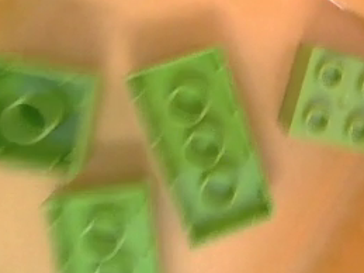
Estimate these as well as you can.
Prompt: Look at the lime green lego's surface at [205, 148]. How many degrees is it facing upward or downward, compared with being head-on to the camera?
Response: Down by 12 deg

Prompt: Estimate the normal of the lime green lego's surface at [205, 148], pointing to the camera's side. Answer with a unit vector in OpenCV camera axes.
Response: x=-0.02, y=0.18, z=-0.98

